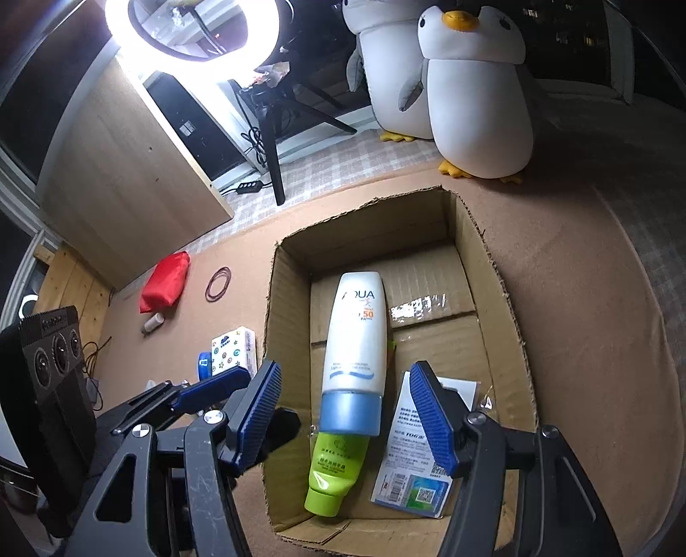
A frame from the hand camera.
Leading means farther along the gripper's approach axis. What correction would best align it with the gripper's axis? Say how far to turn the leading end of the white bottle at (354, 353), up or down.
Turn it down by 40 deg
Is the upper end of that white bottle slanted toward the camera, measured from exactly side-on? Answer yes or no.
No
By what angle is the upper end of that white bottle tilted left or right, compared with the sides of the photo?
Right by 5 deg
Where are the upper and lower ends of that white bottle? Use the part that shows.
(361, 270) and (346, 434)
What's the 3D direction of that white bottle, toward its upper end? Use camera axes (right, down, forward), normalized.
(0.11, -0.77, 0.63)
